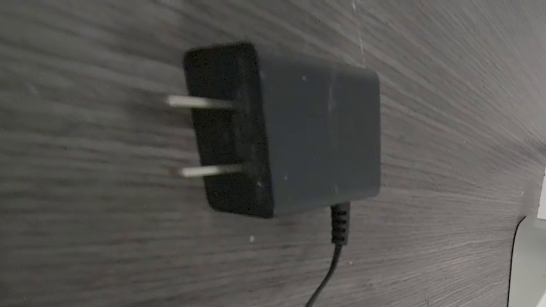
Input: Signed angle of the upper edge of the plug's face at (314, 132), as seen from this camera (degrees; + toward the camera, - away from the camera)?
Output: -4
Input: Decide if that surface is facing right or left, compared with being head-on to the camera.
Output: Right
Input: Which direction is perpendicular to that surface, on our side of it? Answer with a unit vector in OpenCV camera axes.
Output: [0.69, -0.03, -0.72]
